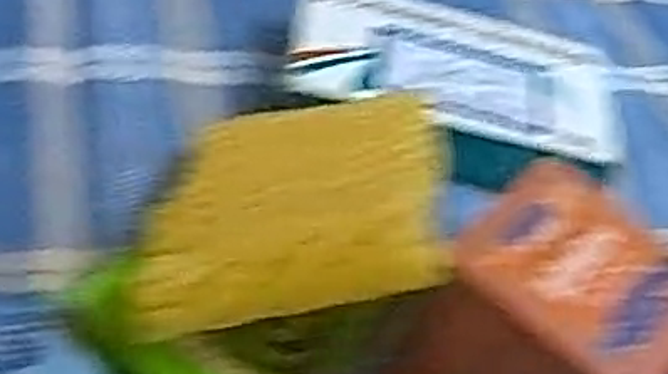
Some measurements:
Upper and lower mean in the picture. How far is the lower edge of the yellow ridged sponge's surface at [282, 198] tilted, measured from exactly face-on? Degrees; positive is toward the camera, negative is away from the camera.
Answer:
60
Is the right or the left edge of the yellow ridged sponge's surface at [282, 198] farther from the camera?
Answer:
the left edge
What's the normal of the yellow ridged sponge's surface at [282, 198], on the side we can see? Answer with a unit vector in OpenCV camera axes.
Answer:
[-0.18, -0.86, -0.48]
